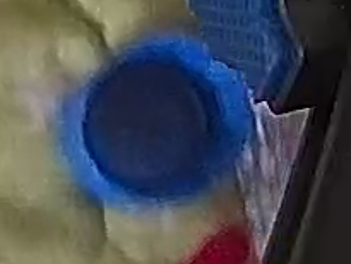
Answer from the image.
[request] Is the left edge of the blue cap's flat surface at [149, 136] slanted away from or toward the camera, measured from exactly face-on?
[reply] Toward
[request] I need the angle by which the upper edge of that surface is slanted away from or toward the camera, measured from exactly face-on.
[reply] 5° away
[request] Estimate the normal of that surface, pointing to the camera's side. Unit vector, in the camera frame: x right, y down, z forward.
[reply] [0.47, -0.08, -0.88]
